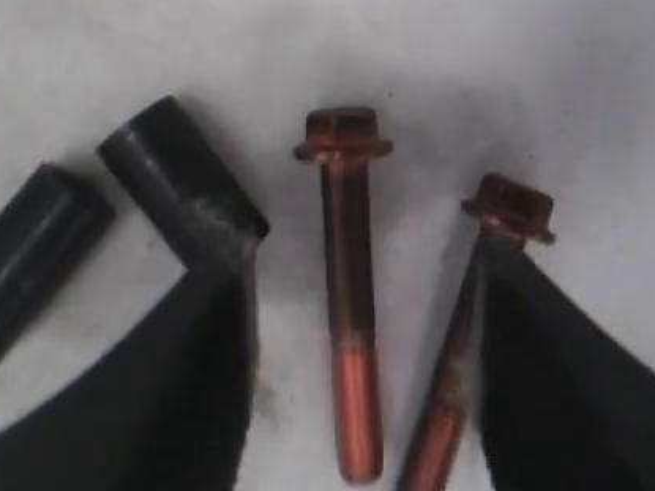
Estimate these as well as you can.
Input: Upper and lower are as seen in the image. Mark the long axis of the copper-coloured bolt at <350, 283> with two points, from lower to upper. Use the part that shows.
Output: <363, 483> and <339, 107>
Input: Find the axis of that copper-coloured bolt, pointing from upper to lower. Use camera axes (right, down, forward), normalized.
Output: x=0.07, y=0.97, z=0.25
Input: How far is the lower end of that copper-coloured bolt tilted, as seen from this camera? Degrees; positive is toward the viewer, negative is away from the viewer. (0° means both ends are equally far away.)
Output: -18
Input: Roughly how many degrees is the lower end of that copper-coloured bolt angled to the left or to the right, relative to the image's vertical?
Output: 4° to the right
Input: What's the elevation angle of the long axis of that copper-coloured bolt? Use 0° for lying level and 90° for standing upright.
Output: 5°
